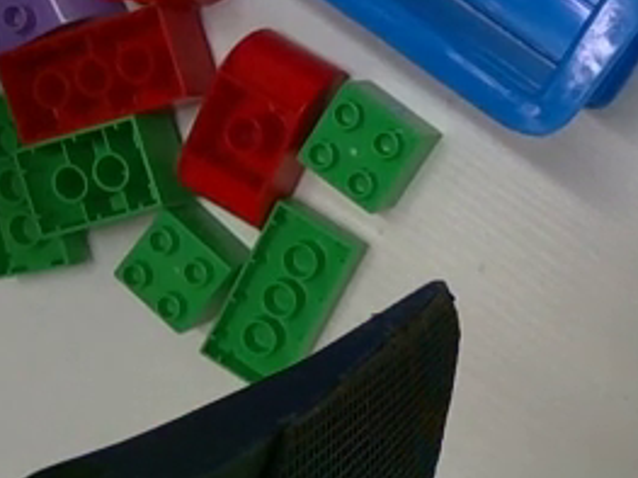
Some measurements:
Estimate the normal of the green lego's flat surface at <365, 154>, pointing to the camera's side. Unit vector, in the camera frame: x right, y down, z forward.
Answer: x=-0.43, y=0.15, z=-0.89
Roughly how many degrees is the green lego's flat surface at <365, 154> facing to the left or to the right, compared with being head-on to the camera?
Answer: 23° to the left
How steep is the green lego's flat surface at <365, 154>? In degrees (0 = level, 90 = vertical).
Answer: 1°
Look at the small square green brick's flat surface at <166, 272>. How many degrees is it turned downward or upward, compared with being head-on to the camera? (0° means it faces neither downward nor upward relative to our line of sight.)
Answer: 12° downward
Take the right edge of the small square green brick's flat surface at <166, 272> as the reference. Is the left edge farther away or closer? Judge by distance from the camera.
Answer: farther away
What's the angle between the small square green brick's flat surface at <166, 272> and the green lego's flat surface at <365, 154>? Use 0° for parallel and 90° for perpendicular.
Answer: 0°
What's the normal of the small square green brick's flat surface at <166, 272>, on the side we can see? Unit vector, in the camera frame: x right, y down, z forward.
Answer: x=-0.42, y=0.15, z=-0.89
